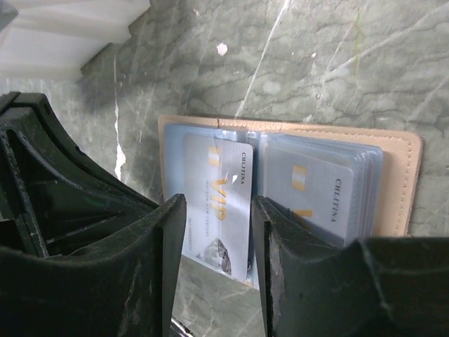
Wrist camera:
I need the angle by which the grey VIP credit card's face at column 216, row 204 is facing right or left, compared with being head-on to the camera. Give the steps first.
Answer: Normal (right, down, forward): (-0.64, 0.19, -0.75)
Result: 43° left.
